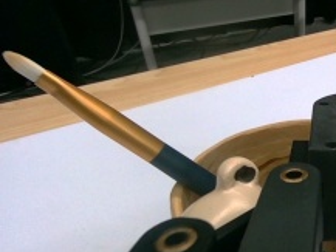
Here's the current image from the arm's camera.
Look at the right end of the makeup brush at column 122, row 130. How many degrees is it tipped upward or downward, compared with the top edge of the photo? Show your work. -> Ends: right column 212, row 190; left column 4, row 52
Result: 33° down
